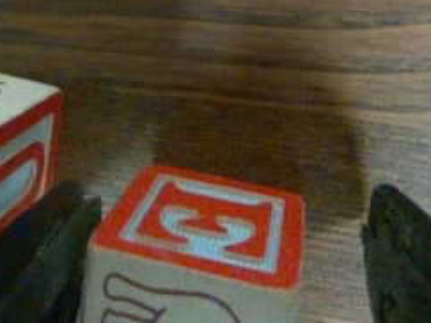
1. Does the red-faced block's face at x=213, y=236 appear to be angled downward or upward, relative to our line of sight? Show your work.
Normal (right, down, forward): x=0.16, y=-0.92, z=-0.36
Result: Upward
